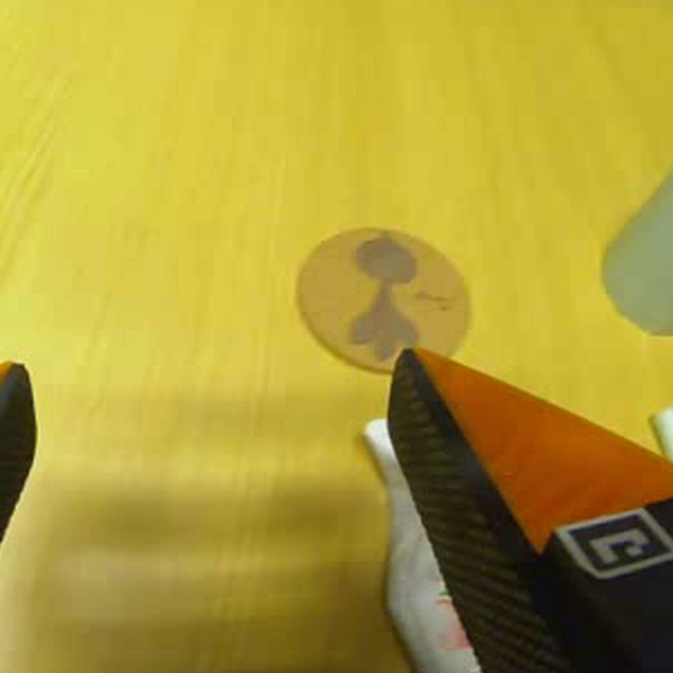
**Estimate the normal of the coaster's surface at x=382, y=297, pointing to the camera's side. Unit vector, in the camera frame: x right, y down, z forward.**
x=0.30, y=-0.44, z=-0.85

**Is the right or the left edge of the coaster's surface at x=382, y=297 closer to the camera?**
The left edge.

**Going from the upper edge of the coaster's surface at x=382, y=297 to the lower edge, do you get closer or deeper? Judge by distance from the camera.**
Closer.

